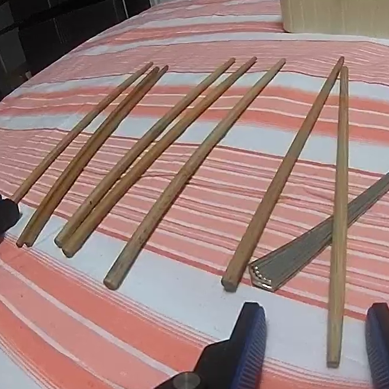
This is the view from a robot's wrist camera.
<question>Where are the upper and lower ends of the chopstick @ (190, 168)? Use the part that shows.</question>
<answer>(284, 59) and (107, 286)</answer>
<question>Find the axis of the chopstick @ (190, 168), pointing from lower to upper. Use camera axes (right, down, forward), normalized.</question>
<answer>[0.48, -0.67, 0.57]</answer>
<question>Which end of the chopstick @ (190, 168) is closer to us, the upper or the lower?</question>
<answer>lower</answer>
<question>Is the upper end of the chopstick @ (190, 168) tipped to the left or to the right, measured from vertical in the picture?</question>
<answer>right</answer>
